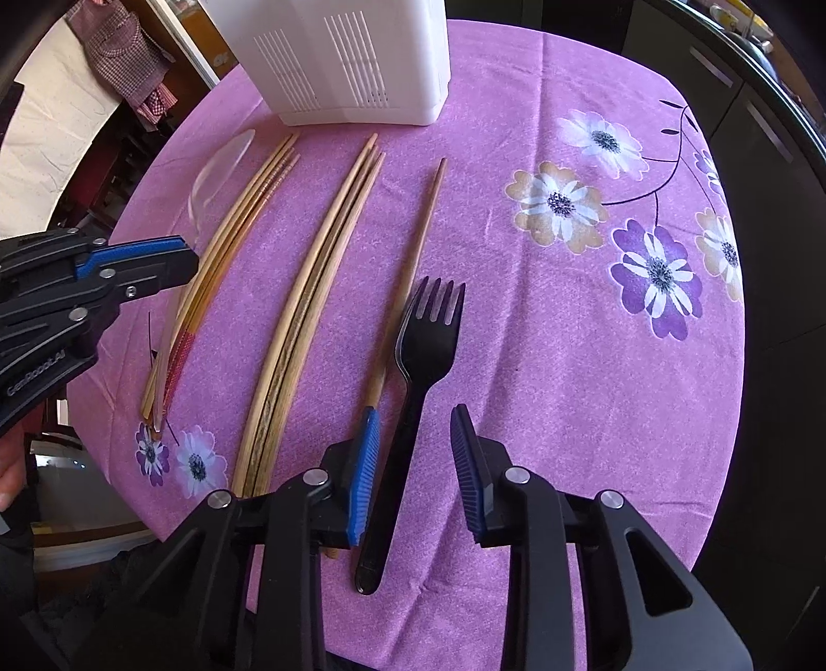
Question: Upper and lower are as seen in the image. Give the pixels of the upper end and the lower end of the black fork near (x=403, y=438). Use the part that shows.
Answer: (x=441, y=278) and (x=363, y=594)

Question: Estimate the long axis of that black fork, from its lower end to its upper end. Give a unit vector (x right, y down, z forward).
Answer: x=0.23, y=-0.97, z=0.12

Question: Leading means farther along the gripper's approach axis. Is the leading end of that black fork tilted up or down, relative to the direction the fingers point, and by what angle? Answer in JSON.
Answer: {"direction": "up", "degrees": 69}

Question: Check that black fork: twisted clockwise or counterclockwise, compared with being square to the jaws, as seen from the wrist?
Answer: clockwise

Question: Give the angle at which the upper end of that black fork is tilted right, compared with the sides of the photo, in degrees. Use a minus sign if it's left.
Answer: 14

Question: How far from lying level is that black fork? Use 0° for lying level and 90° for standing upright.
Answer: 4°

